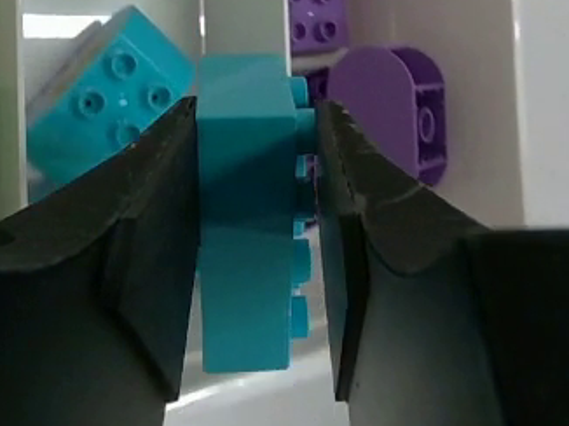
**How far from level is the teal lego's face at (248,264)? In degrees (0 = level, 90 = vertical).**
34 degrees.

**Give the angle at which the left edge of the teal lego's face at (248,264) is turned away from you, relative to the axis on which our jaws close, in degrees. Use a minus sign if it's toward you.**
-8

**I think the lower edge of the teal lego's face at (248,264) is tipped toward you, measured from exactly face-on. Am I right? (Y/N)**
N

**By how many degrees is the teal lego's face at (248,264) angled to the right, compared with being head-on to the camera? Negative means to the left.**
5

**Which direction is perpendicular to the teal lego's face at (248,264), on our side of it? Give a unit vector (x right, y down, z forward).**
(0.11, 0.53, -0.84)

